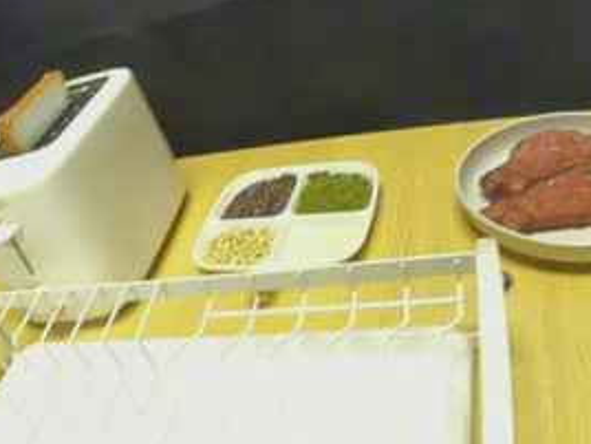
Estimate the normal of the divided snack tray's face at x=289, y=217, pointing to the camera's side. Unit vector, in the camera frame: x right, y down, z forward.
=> x=-0.27, y=-0.79, z=-0.55
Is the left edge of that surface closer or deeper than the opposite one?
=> Deeper
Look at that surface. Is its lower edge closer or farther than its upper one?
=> Closer
